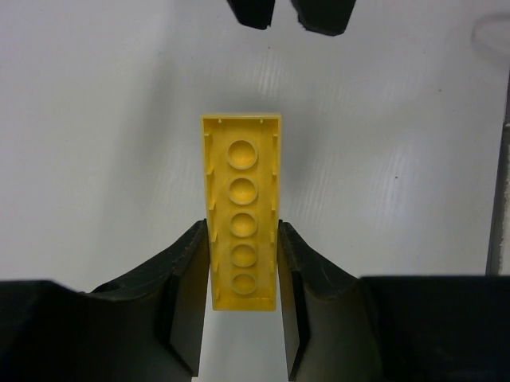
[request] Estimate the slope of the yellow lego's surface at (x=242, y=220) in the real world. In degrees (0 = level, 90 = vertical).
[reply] 25°
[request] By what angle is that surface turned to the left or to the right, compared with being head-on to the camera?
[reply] Left by 4°
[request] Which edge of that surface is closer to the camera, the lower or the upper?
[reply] Upper
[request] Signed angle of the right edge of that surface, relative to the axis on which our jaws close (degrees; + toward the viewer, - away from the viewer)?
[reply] 1
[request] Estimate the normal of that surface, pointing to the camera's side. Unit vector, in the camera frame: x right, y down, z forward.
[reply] [-0.02, 0.32, -0.95]
